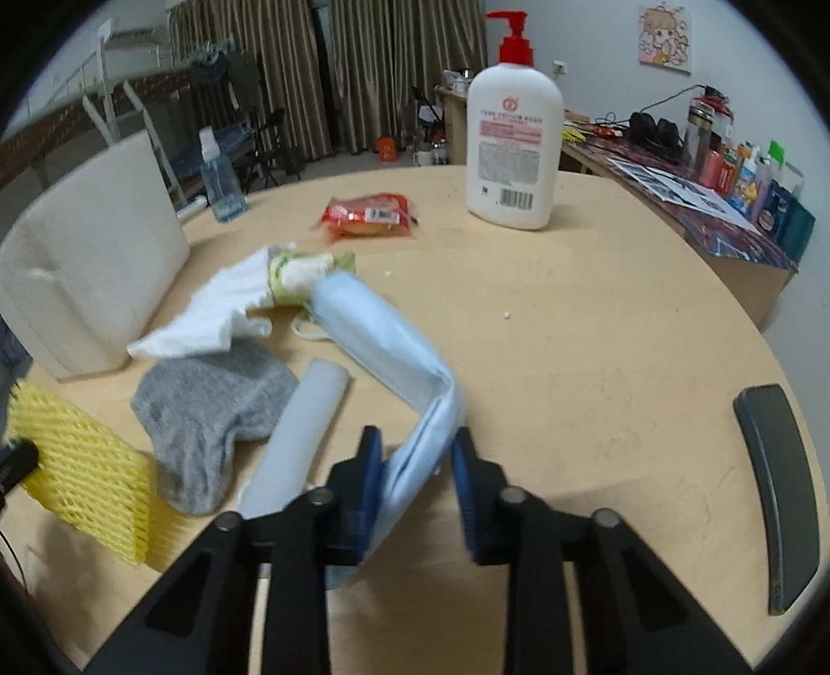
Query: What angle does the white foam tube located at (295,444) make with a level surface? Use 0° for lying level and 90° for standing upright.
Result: 5°
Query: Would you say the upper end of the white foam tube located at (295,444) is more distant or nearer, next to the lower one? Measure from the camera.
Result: more distant
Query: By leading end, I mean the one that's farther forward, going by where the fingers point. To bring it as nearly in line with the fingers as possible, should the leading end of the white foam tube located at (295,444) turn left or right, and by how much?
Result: turn it left by 16°
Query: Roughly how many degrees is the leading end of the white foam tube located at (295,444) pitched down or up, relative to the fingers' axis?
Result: up by 32°
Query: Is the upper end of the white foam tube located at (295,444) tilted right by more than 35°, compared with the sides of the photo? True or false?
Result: false
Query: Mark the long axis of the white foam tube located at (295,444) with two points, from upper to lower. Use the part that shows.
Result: (336,363) and (259,525)
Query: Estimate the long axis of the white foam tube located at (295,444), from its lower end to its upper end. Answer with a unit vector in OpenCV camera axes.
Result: (0.24, -0.67, 0.70)
